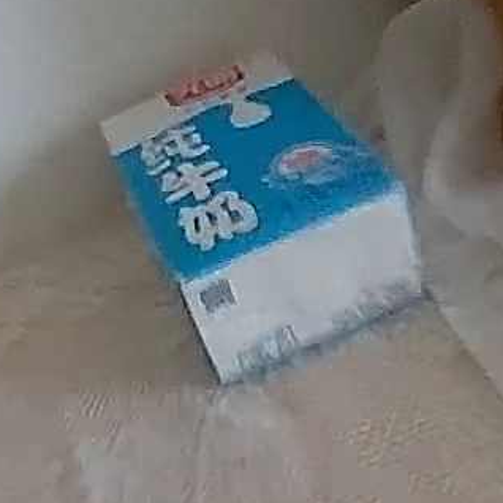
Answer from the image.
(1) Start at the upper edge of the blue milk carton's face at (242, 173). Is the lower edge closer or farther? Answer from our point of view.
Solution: Closer
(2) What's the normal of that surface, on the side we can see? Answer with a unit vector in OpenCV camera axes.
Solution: [-0.29, -0.75, -0.59]
